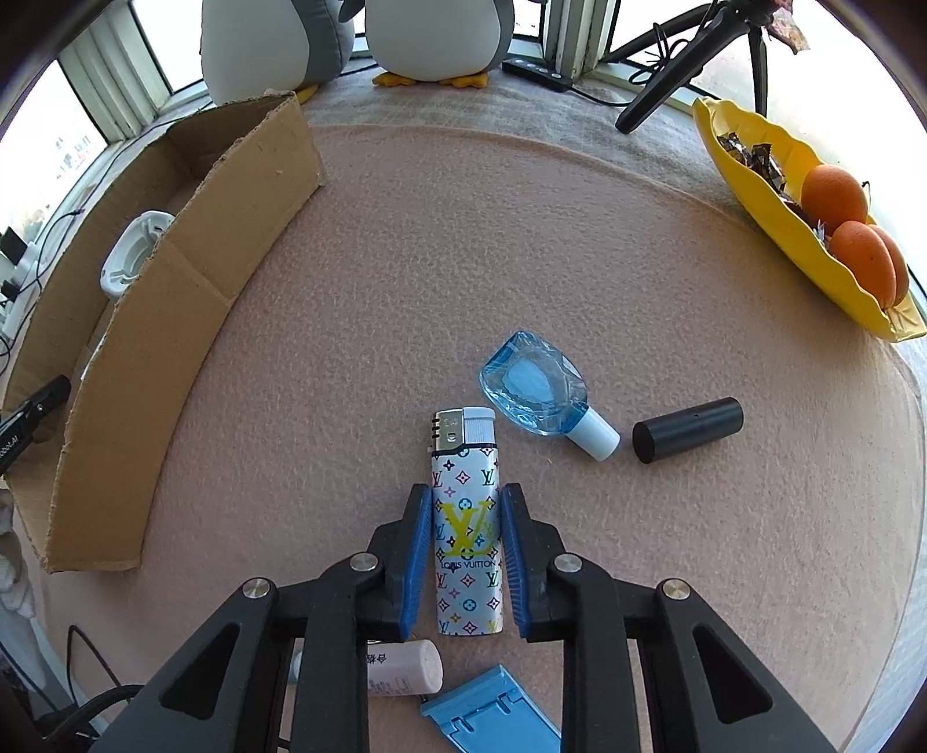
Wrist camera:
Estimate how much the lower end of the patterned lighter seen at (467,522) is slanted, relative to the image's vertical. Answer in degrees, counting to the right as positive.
1

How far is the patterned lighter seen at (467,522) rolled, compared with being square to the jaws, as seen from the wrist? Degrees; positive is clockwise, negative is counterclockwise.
-2

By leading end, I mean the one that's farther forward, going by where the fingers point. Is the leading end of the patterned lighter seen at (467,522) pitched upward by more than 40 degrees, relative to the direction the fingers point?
yep

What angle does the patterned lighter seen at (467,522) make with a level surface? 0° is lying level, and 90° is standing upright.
4 degrees

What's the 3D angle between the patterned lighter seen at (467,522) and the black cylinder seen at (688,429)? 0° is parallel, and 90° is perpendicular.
80 degrees

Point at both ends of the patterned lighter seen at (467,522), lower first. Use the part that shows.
(470,635) and (464,407)

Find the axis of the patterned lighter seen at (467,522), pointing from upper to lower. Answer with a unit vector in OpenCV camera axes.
(0.02, 0.96, -0.28)

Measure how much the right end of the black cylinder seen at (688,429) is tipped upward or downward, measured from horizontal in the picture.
up by 18 degrees

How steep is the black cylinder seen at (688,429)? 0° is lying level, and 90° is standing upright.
0 degrees

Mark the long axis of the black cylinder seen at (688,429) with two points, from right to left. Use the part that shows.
(742,410) and (633,446)

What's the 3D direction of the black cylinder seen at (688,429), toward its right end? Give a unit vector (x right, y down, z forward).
(0.98, -0.20, 0.05)

